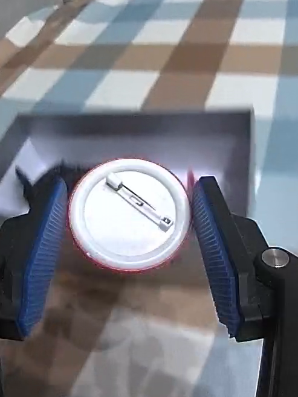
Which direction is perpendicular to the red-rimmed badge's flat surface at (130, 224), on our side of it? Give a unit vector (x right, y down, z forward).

x=-0.01, y=-0.27, z=-0.96

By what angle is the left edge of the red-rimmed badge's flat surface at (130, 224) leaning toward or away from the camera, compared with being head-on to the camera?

3° away

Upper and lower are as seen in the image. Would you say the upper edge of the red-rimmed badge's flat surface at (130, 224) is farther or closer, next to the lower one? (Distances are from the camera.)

Farther

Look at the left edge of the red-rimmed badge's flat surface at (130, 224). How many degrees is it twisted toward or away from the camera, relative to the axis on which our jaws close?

3° away

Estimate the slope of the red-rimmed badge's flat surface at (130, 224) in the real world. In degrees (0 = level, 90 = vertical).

25°

